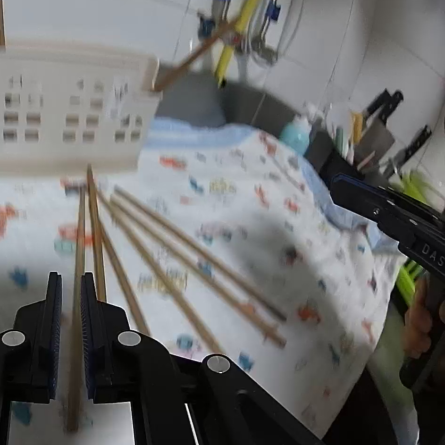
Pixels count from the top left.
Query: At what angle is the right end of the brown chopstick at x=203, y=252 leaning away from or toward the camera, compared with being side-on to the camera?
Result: away from the camera by 2°
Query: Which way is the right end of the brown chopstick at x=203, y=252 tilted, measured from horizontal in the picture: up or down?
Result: down
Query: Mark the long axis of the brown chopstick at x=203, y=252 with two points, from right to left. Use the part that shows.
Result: x=286, y=320 and x=115, y=187
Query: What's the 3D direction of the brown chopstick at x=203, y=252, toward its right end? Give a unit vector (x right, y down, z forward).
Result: [0.82, 0.58, 0.02]
